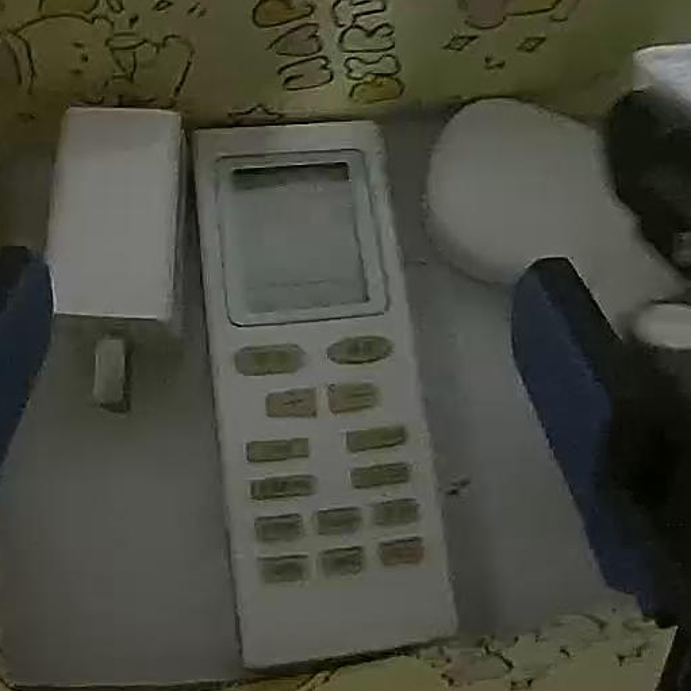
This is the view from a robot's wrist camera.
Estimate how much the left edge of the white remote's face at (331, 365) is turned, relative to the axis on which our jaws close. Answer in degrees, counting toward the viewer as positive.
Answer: 6
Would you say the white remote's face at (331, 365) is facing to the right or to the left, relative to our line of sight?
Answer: Right
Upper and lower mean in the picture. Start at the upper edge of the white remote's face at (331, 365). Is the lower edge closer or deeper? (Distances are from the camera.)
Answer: Closer
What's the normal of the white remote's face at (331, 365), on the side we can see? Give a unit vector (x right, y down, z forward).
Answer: (0.20, -0.20, -0.96)
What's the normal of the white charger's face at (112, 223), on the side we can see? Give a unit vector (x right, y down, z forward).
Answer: (0.17, -0.19, -0.97)
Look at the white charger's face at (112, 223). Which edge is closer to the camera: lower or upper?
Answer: Lower
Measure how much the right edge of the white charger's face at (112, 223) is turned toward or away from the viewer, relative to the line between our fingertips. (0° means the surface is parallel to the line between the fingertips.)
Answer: Away by 4°
